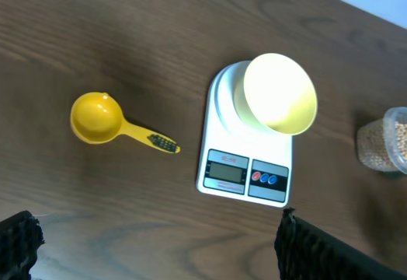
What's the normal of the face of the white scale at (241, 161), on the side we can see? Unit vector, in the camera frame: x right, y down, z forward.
x=0.43, y=-0.11, z=-0.90
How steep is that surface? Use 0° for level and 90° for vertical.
7°
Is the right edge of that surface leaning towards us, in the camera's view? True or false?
False
